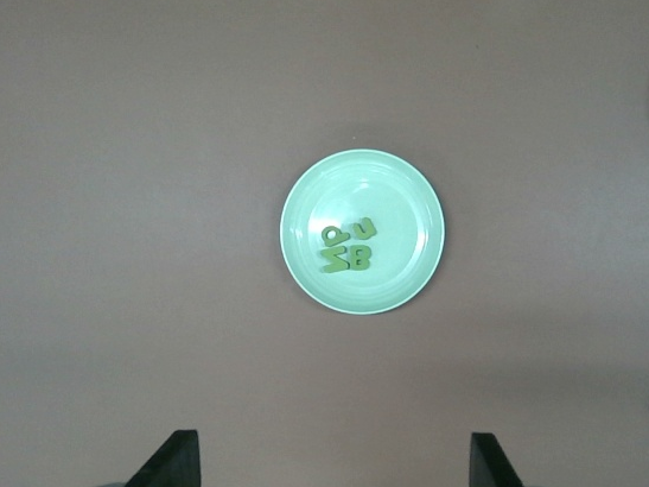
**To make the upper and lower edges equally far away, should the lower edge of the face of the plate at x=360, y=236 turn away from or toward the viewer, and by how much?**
turn it 2 degrees away from the viewer

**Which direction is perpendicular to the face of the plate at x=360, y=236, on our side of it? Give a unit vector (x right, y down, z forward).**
(-0.11, -0.02, -0.99)

